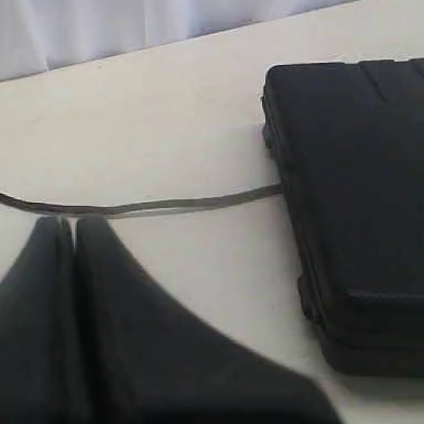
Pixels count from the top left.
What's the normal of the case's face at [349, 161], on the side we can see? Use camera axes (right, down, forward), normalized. x=-0.01, y=-0.75, z=-0.66
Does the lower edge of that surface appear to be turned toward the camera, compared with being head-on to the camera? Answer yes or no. Yes.
